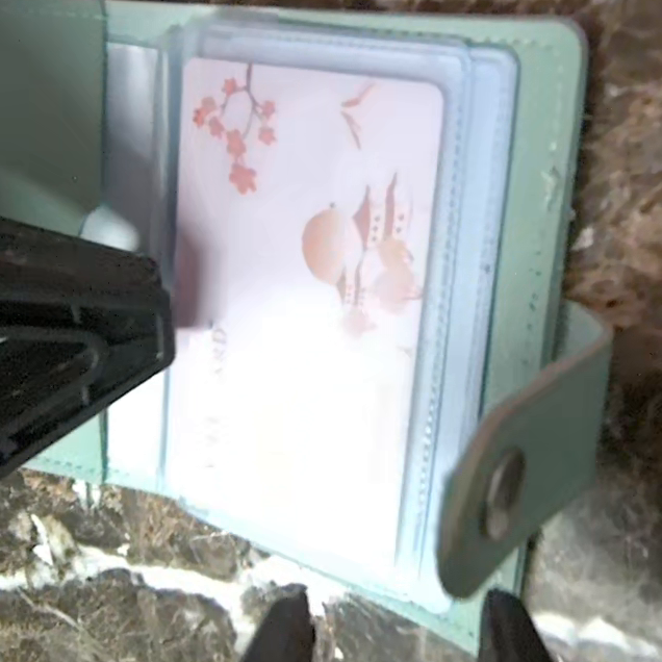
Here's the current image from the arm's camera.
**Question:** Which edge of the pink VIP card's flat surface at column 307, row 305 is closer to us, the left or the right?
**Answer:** right

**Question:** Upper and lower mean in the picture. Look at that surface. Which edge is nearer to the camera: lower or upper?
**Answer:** upper

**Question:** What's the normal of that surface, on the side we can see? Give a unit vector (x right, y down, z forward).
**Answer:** x=-0.49, y=0.24, z=-0.84

